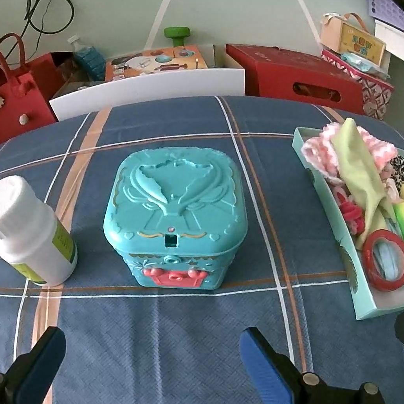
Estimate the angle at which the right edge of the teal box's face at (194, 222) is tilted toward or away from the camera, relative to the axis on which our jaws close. Toward the camera by 10°
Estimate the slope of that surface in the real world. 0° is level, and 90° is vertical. 6°
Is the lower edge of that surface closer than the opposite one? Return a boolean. True
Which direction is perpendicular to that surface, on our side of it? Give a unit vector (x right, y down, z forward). x=0.03, y=-0.58, z=-0.81
